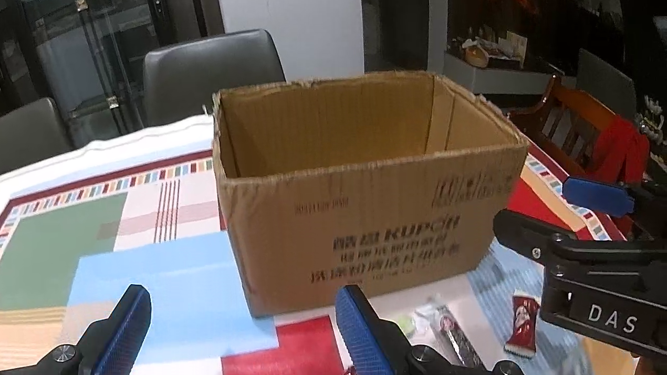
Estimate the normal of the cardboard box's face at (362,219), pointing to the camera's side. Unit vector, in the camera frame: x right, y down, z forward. (0.26, 0.62, -0.74)
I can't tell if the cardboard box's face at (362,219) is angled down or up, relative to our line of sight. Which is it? Down.
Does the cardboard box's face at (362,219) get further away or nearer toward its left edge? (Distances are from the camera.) Nearer.
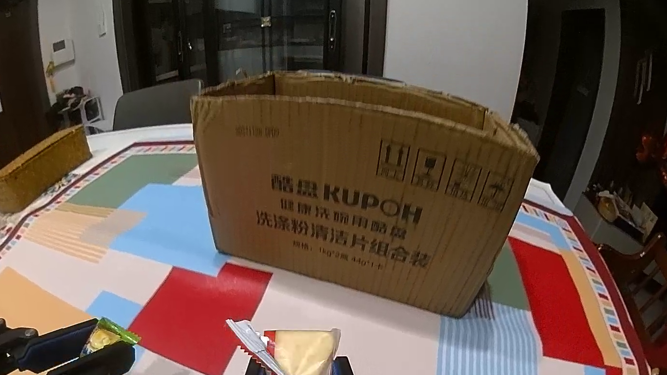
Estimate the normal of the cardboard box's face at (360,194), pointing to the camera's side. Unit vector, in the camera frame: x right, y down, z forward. (-0.29, 0.45, -0.85)
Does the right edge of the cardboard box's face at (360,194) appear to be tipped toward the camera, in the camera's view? Yes.
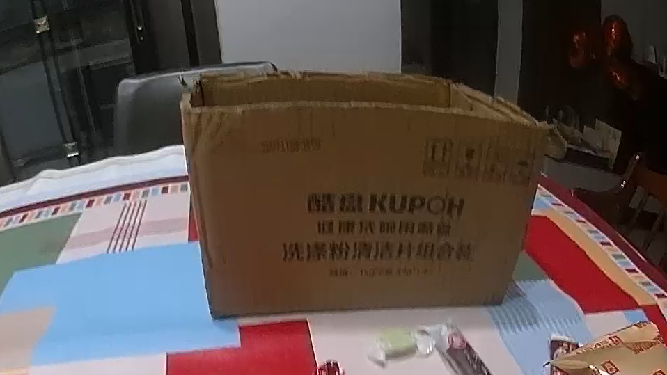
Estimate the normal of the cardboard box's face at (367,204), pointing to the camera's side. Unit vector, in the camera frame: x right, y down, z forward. (0.19, 0.40, -0.90)
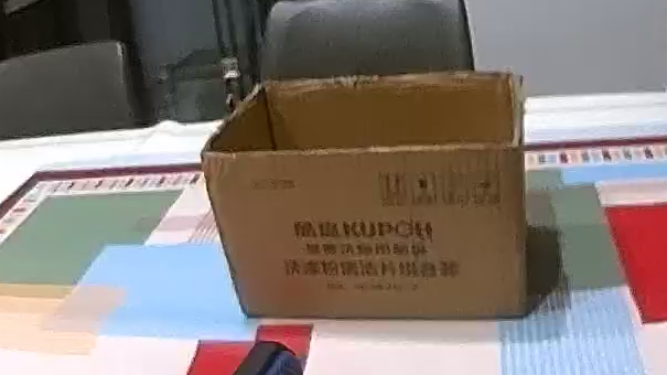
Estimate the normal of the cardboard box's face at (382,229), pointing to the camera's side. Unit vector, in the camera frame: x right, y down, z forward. (-0.25, 0.50, -0.83)
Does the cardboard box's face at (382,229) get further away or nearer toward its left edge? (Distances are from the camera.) Further away.
